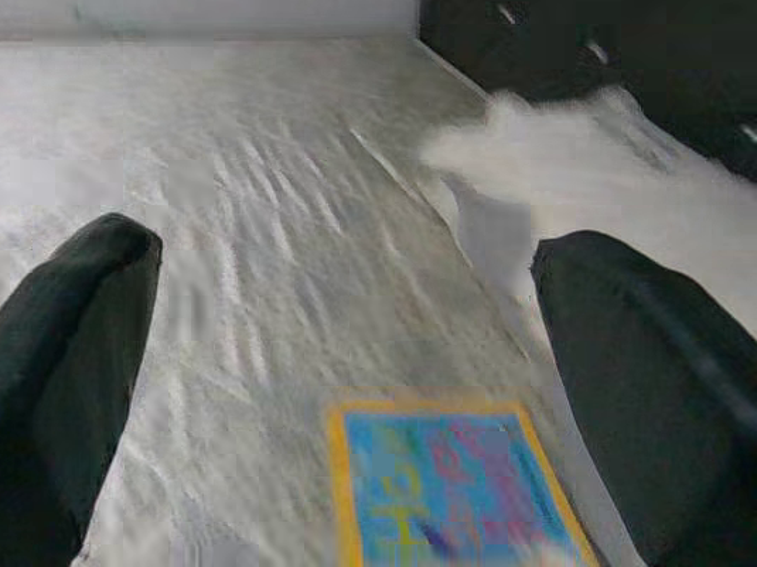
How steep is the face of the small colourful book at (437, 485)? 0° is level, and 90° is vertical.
2 degrees
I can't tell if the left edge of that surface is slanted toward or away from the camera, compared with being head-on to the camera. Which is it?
toward
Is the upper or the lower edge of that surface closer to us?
lower
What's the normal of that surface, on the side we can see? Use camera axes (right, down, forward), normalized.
[0.16, -0.78, -0.61]
